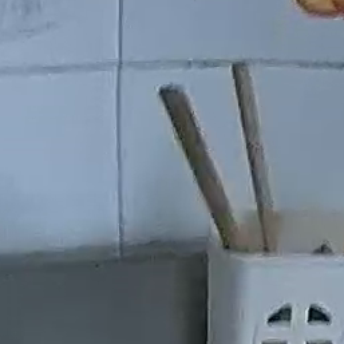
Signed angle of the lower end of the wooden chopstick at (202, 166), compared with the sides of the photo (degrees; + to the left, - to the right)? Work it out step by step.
Ends: lower (235, 248); upper (168, 84)
Result: -22
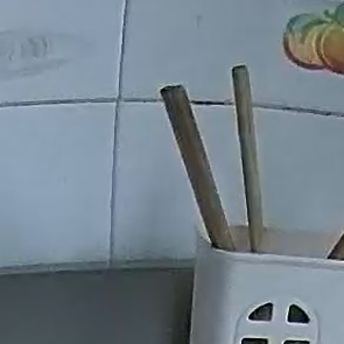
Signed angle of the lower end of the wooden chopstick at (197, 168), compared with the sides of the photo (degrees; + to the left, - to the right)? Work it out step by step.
Ends: lower (224, 252); upper (170, 85)
Result: -18
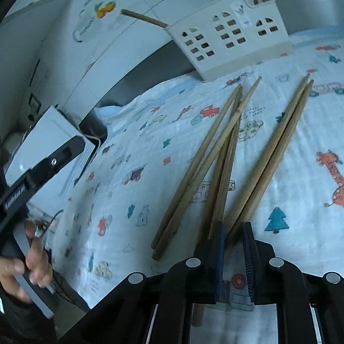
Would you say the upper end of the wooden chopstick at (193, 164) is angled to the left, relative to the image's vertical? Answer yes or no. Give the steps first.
Ends: upper (240, 84); lower (153, 248)
Result: No
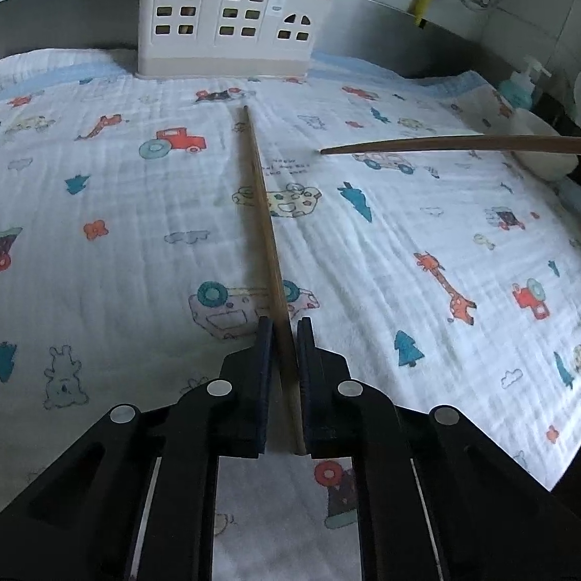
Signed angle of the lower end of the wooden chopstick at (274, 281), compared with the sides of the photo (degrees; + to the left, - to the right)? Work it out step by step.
Ends: lower (303, 454); upper (248, 105)
Result: -9
